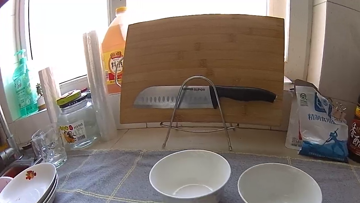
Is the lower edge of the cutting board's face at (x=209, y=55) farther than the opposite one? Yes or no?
No
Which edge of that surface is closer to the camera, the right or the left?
The right edge
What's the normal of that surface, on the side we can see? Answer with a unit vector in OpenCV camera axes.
[-0.27, -0.11, -0.96]
